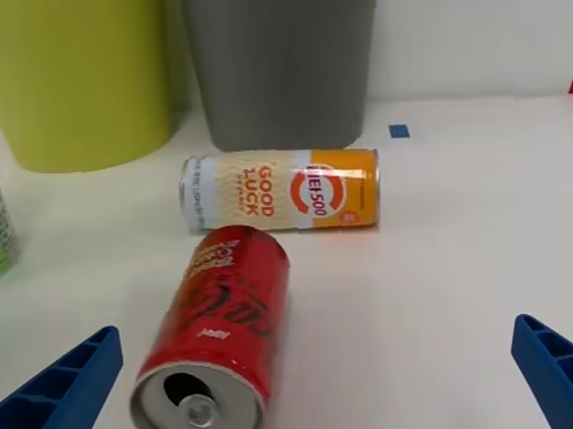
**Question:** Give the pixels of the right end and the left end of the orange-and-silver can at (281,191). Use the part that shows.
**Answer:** (379,193) and (180,189)

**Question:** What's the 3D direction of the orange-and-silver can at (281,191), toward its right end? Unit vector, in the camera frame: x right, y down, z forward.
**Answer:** (0.99, 0.02, -0.10)

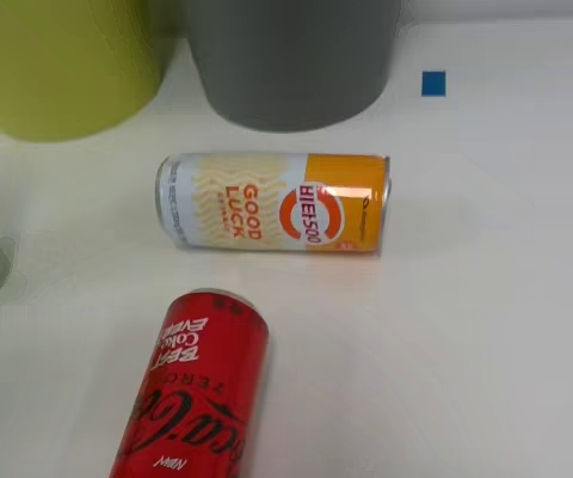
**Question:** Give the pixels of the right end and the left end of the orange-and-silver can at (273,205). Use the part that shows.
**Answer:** (387,209) and (156,201)

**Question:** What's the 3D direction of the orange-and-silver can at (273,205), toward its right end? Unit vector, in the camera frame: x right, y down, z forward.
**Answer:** (0.98, 0.05, -0.18)

